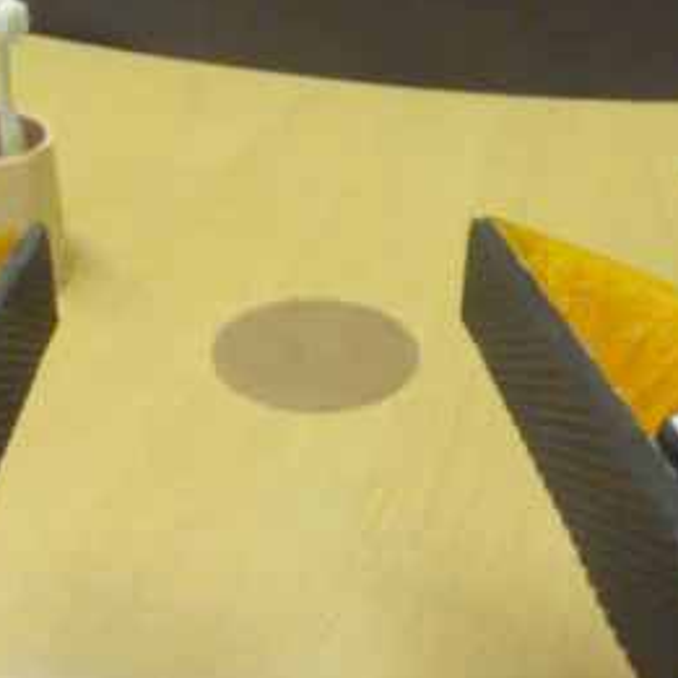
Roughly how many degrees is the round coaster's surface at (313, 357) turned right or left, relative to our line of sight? 1 degree right.
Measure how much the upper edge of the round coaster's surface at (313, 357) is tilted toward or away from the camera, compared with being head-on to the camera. 46 degrees away from the camera.
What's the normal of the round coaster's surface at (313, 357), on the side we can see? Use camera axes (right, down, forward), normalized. [0.02, -0.74, -0.68]
